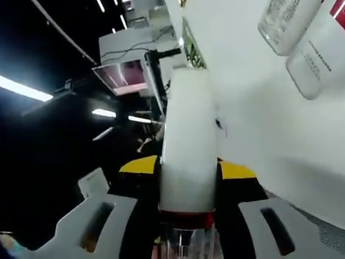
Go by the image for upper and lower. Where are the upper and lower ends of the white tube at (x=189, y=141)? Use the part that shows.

(x=192, y=69) and (x=186, y=213)

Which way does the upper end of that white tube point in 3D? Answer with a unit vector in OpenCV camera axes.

[0.09, -0.91, 0.40]

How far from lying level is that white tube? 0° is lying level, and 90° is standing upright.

20 deg

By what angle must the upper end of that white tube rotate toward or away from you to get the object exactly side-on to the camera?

turn it 25 deg toward me

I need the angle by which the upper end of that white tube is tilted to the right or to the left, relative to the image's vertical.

2 deg to the right

